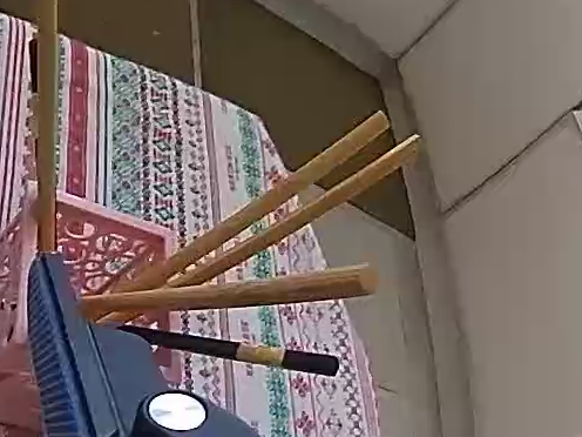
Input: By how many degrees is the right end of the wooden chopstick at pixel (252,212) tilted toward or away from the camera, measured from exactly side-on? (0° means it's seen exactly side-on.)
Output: Toward by 3°.
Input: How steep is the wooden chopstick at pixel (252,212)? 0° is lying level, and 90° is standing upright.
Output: 57°.
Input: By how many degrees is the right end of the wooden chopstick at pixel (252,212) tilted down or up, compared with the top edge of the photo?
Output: Up by 34°.
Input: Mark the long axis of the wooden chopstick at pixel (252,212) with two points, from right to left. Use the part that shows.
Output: (387,117) and (112,299)
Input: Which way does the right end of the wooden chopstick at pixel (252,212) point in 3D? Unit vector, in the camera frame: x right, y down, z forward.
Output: x=0.84, y=-0.54, z=0.00
